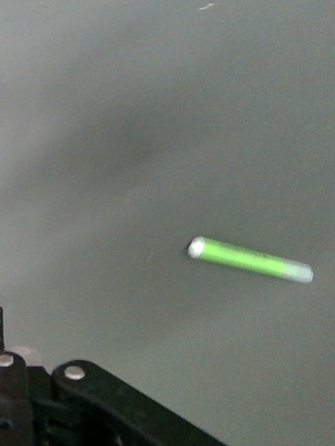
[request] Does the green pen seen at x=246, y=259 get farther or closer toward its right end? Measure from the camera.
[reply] Farther
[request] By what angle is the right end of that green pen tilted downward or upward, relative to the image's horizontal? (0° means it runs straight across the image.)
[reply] 14 degrees down
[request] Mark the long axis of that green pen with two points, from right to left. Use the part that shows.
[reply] x=313, y=276 and x=189, y=245
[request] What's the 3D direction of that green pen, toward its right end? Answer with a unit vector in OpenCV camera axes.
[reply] x=0.82, y=0.22, z=0.53
